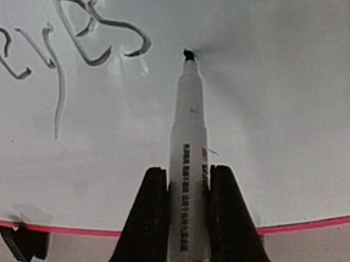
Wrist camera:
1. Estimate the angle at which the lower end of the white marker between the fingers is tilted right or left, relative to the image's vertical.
1 degree left
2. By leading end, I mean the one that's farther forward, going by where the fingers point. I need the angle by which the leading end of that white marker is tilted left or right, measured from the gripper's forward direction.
0 degrees
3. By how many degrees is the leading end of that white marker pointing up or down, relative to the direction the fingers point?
14 degrees down
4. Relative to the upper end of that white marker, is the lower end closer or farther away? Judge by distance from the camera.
Closer
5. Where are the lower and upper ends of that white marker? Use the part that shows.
(188,261) and (190,51)
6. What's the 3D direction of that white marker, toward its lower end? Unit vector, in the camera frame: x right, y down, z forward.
(-0.04, 0.56, -0.83)
